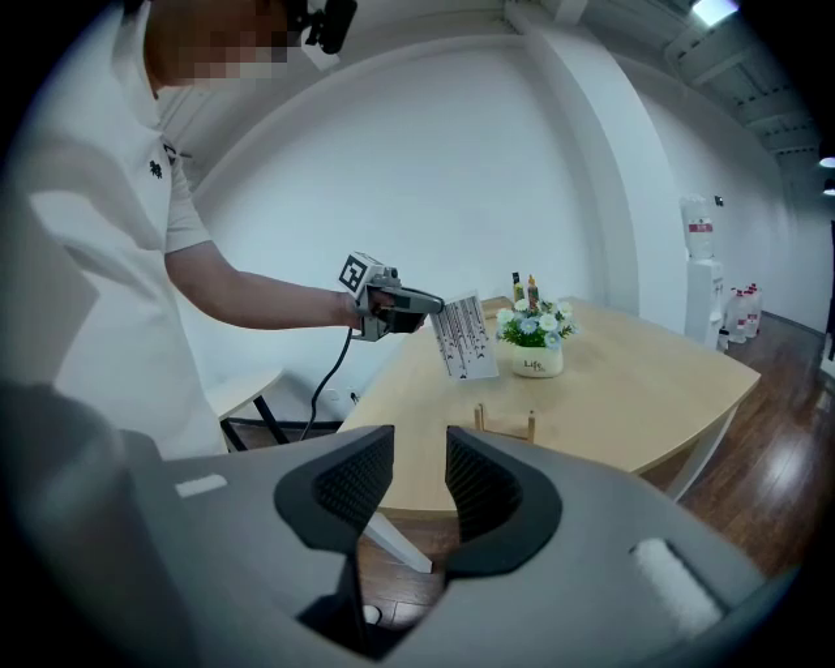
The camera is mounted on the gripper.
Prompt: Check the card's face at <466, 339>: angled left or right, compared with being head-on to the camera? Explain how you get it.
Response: Normal (right, down, forward): [-0.50, 0.16, -0.85]
Result: Left.

